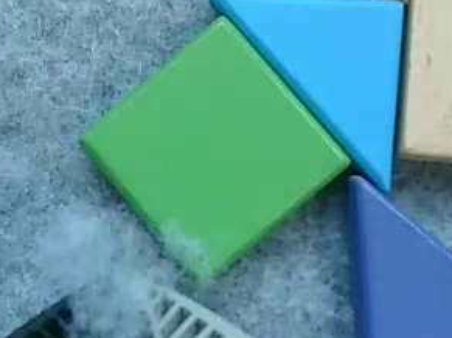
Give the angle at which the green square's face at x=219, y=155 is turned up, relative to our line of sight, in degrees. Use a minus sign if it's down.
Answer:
8
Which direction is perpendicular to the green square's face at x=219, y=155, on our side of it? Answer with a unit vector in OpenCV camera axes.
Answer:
(0.02, -0.11, -0.99)
